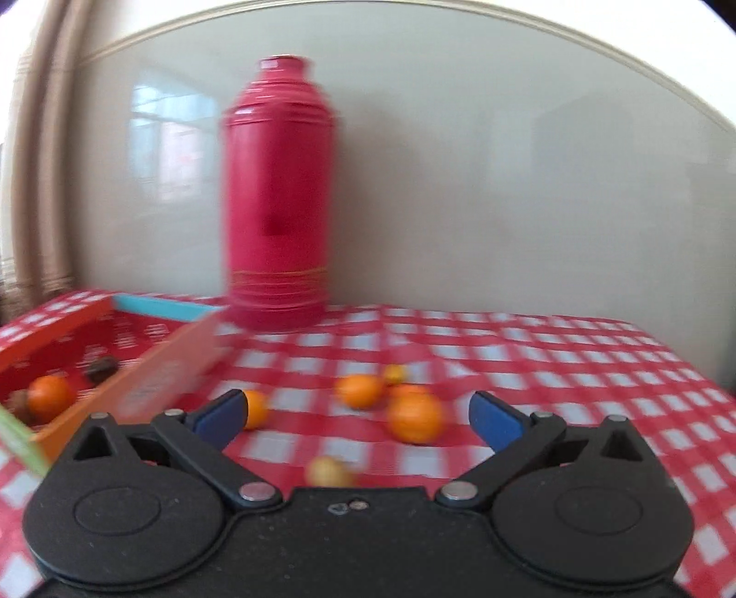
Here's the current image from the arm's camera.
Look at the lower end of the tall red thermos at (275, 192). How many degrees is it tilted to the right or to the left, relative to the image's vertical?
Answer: To the left by 2°
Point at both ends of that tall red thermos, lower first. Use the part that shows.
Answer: (276, 332) and (284, 54)
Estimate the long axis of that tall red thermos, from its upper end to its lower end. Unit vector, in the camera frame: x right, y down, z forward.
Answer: x=-0.07, y=0.95, z=0.32
